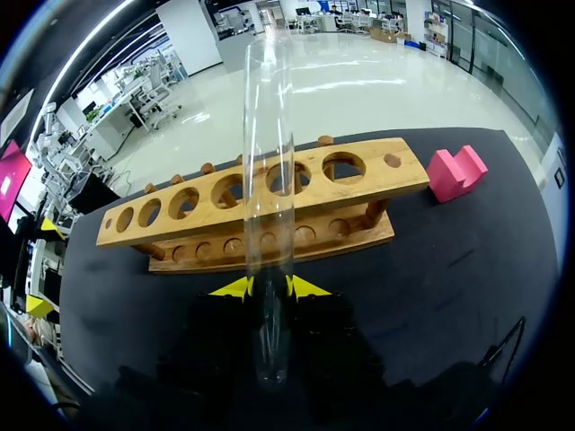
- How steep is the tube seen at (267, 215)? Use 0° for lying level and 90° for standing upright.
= 32°
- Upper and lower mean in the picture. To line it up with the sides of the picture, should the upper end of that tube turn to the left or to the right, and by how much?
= Turn it right by 2°
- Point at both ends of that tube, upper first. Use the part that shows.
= (263, 39) and (276, 390)
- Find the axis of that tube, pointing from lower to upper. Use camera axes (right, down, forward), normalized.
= x=-0.03, y=-1.00, z=-0.06
